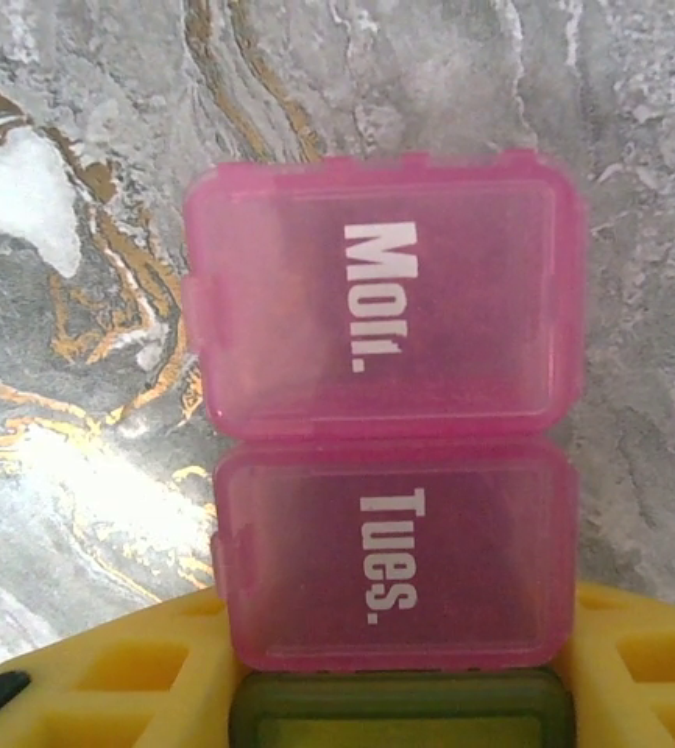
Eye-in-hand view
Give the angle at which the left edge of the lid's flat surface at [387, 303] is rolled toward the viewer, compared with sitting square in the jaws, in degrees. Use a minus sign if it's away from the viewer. -2
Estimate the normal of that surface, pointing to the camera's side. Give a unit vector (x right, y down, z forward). [-0.12, 0.21, -0.97]
